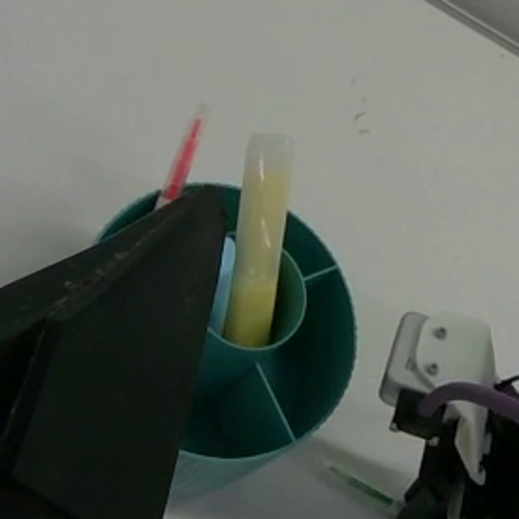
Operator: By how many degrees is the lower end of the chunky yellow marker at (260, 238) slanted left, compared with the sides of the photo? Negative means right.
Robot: 7
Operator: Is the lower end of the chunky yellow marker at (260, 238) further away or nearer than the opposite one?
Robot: Further away
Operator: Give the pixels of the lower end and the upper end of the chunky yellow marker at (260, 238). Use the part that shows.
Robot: (247, 347) and (272, 134)
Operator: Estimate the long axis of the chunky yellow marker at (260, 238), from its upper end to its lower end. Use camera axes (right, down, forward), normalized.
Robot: x=-0.09, y=0.95, z=0.29
